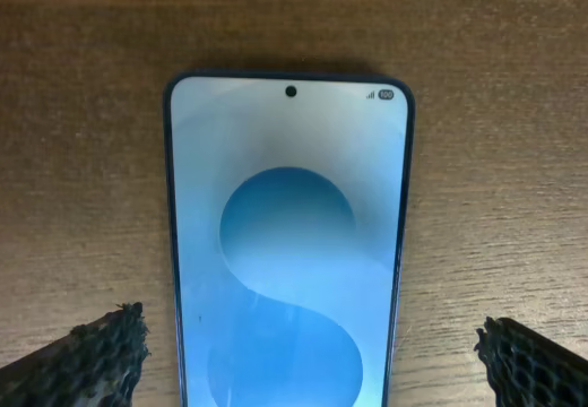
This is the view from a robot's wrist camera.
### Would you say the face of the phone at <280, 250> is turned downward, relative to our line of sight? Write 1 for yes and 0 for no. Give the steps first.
Normal (right, down, forward): [-0.02, 0.22, -0.98]
Result: 1

